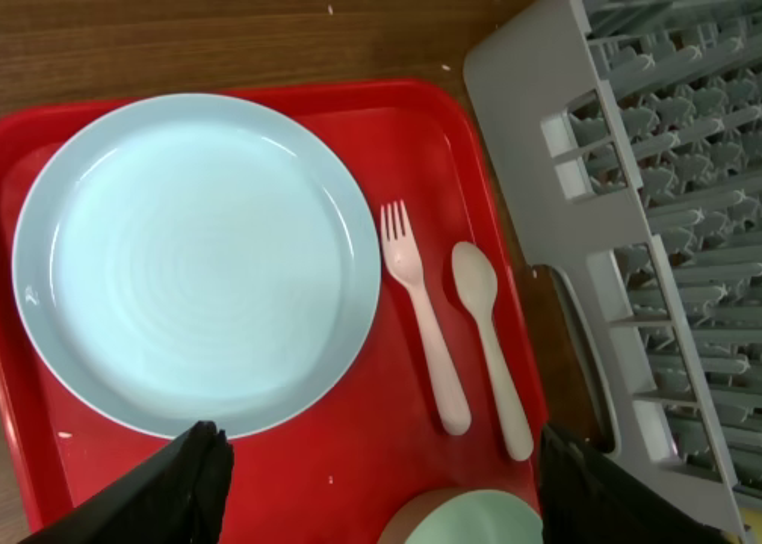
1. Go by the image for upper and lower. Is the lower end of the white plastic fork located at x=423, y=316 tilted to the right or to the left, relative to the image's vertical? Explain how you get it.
Ends: lower x=462, y=433; upper x=386, y=205
Result: right
